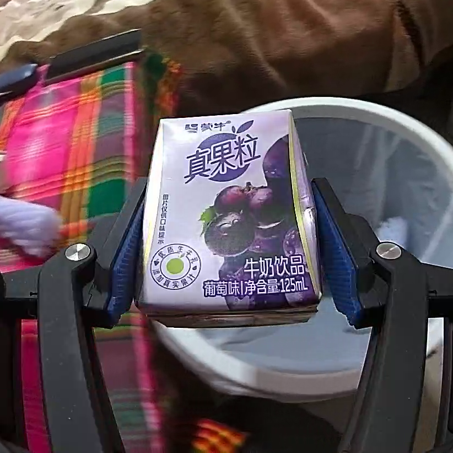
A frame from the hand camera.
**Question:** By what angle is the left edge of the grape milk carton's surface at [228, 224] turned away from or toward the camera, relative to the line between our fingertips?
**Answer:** 6 deg away

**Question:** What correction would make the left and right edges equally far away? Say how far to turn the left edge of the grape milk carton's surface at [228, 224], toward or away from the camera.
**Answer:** turn it 6 deg toward the camera

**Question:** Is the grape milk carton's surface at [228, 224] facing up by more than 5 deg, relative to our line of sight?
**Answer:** yes

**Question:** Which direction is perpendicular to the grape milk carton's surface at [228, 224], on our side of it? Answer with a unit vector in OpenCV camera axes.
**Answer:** x=-0.10, y=-0.39, z=-0.91

